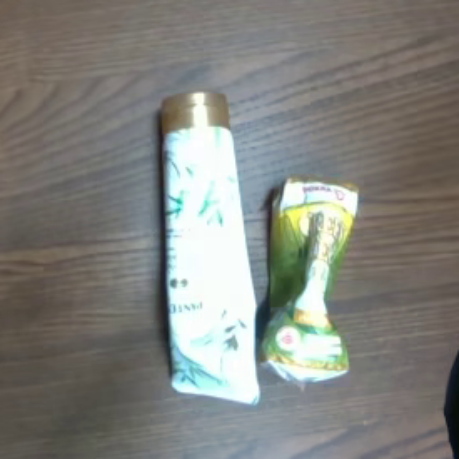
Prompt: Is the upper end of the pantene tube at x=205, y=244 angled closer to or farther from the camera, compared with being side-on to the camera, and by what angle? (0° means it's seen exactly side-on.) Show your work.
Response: Ends: upper x=192, y=93; lower x=218, y=405
Axis, lower to upper (right, down, forward): (-0.08, -1.00, 0.04)
Result: 1 degree farther

